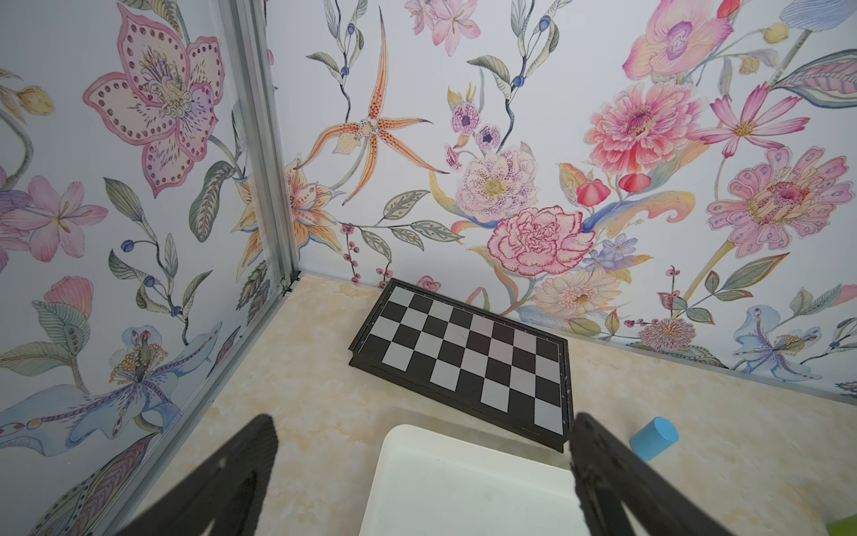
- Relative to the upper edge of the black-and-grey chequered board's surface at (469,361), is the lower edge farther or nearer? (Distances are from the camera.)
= nearer
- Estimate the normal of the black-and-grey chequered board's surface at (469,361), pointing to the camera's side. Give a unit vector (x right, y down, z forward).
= x=0.15, y=-0.76, z=-0.63
